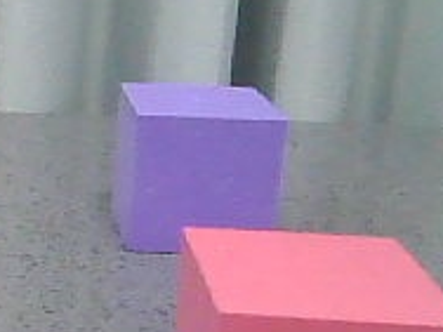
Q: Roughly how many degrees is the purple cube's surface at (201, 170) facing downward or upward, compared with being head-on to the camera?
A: 18° down
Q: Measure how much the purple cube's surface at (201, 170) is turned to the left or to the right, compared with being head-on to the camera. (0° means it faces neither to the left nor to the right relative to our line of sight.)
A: 11° right
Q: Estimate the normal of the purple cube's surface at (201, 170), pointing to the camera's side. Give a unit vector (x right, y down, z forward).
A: [0.20, 0.30, -0.93]
